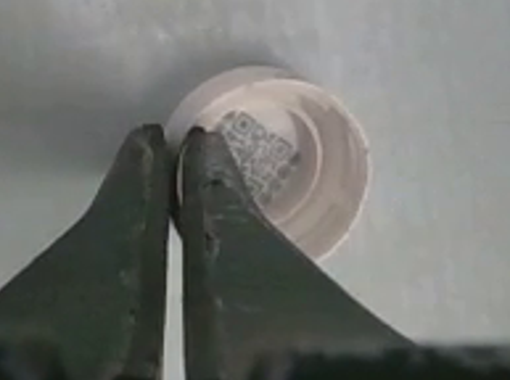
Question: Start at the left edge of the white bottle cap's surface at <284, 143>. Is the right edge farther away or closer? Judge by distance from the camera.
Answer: Farther away

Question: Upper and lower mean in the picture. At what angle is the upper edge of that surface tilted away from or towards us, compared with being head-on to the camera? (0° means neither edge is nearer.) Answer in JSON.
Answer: {"direction": "towards", "degrees": 23}

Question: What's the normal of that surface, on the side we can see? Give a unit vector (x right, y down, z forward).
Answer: x=0.35, y=0.41, z=-0.84

